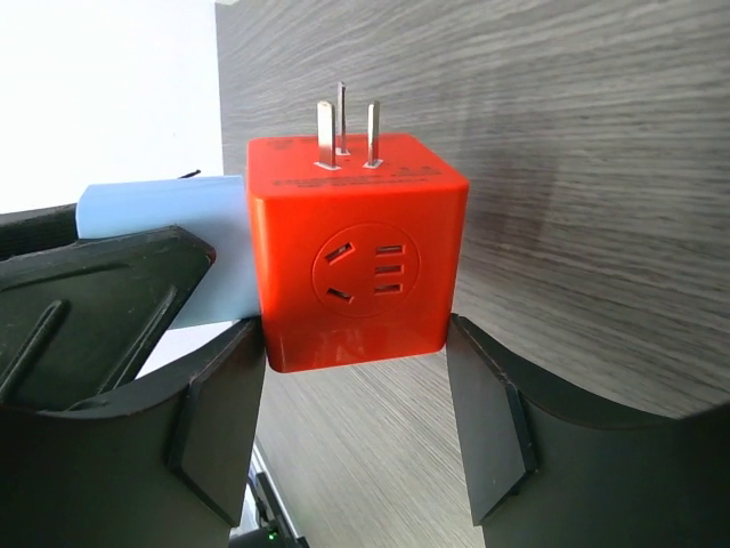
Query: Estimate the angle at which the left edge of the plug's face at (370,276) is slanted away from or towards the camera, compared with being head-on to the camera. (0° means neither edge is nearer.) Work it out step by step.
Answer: Normal (right, down, forward): [0.20, 0.50, -0.85]
Result: towards by 14°
